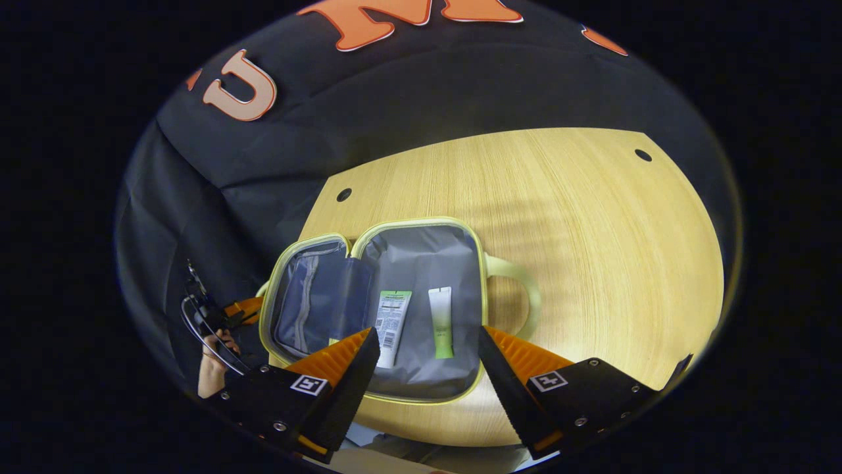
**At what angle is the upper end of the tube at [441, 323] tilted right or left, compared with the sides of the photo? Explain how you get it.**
Ends: upper [439, 287]; lower [443, 358]
Result: 3° left

